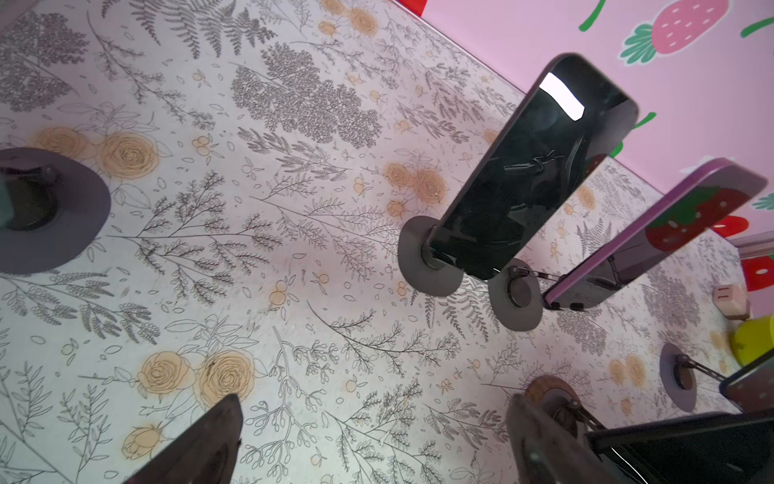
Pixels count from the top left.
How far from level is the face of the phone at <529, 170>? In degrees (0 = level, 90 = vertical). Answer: 54°
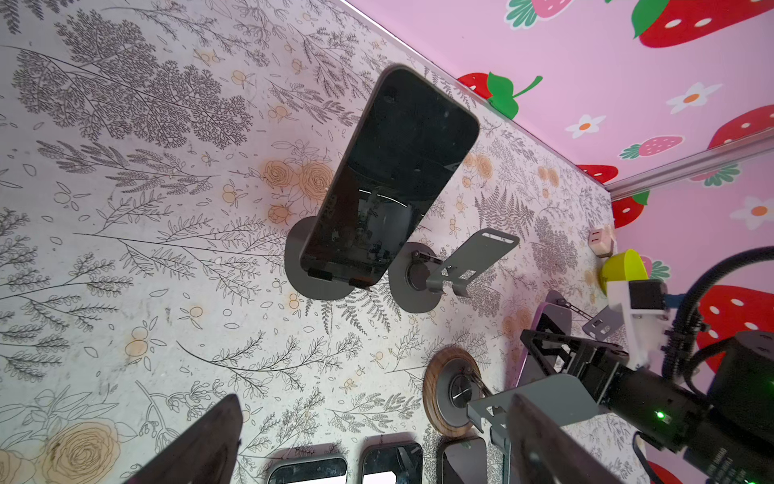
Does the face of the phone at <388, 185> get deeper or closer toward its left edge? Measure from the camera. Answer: Closer
